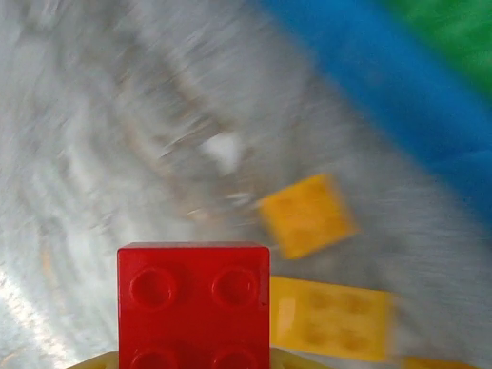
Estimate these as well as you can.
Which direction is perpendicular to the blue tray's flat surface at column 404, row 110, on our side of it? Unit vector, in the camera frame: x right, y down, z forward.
(-0.71, 0.66, -0.23)

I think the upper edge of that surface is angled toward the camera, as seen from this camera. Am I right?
yep

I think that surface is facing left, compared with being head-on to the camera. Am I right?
yep

